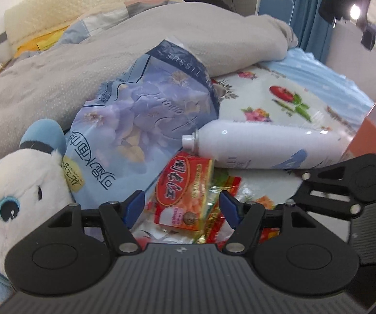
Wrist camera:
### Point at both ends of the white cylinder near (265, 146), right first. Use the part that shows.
(346, 153) and (181, 141)

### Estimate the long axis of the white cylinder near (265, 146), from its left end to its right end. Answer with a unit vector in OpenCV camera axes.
[1.00, 0.06, 0.00]

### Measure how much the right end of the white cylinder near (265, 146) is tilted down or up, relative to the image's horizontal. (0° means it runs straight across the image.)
Down by 4°.

